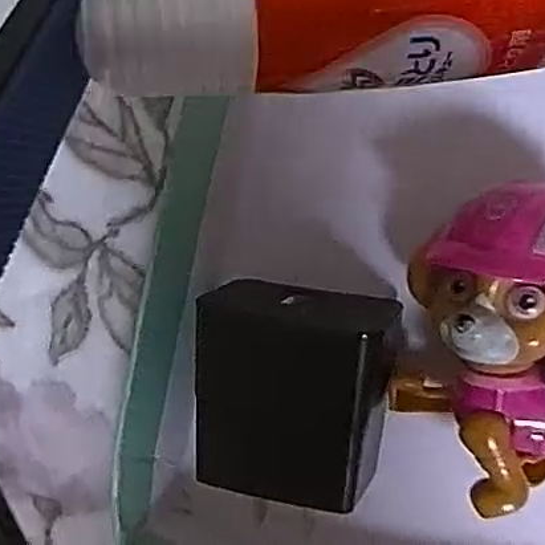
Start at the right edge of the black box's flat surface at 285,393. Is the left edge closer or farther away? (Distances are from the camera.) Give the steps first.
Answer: Normal (right, down, forward): [-0.34, 0.22, -0.91]
Result: Farther away.
